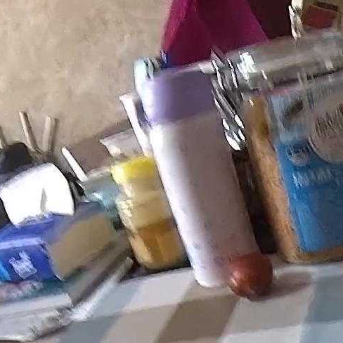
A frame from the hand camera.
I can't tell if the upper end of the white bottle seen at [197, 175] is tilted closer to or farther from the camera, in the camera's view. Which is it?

closer

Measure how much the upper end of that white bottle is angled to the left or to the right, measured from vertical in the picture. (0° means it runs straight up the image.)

17 degrees left

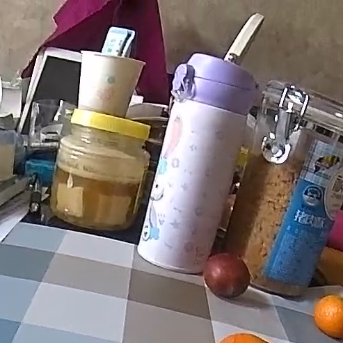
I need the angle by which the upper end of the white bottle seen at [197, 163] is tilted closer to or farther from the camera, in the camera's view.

7 degrees closer

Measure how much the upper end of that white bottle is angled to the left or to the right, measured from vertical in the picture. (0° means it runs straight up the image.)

13 degrees right

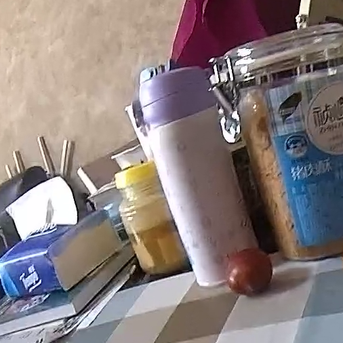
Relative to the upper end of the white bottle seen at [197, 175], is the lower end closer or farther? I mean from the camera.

farther

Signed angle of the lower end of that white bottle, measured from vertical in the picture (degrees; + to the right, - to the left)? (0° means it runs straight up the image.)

13

